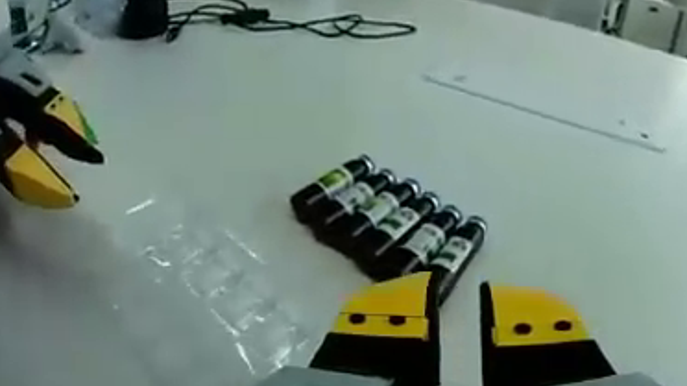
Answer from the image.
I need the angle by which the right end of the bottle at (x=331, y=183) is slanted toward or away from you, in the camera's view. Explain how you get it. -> Ends: right (x=371, y=160); left (x=290, y=207)
Axis, left to right (right, down, forward): (0.74, -0.46, 0.49)
Result: away by 29 degrees
